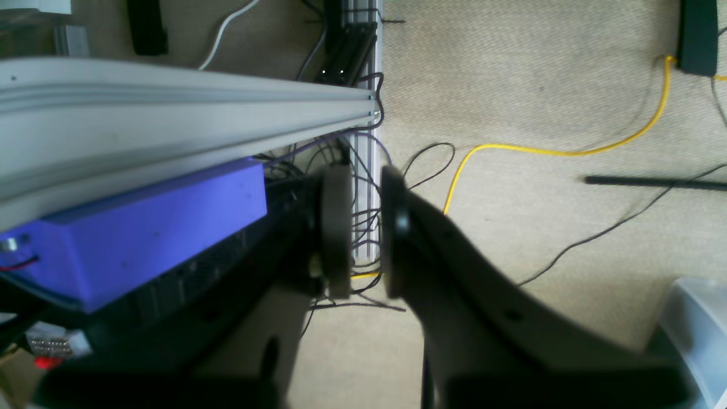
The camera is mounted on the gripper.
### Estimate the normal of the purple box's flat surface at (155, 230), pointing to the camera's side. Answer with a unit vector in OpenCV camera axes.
[0.95, 0.09, -0.30]

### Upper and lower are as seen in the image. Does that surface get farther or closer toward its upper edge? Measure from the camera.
Closer.

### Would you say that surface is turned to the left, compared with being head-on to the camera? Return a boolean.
False

